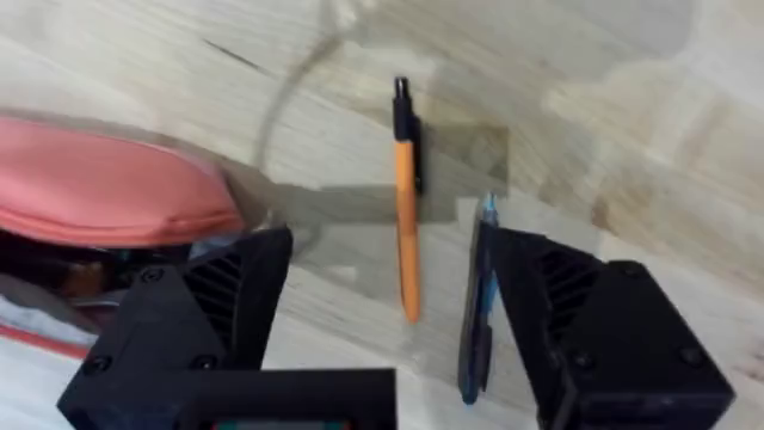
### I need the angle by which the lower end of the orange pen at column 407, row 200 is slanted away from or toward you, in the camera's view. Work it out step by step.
Ends: lower column 410, row 322; upper column 404, row 77
Axis, upper to lower (right, down, forward): [0.04, 0.94, 0.33]
Result: Away by 19°

